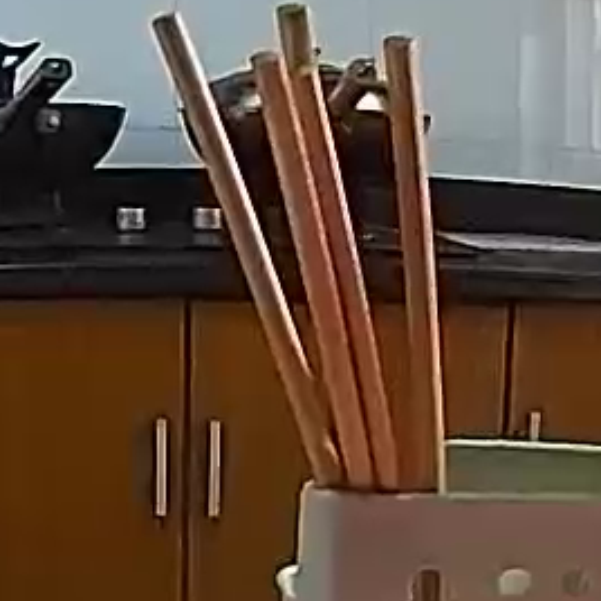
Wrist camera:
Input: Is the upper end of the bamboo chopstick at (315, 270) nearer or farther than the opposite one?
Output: nearer
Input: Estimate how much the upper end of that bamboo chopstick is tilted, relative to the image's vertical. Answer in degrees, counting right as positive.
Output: -12
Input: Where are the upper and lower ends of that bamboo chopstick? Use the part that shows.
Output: (264, 53) and (360, 489)
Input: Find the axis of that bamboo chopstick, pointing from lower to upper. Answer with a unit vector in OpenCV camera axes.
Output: x=-0.19, y=-0.87, z=-0.46
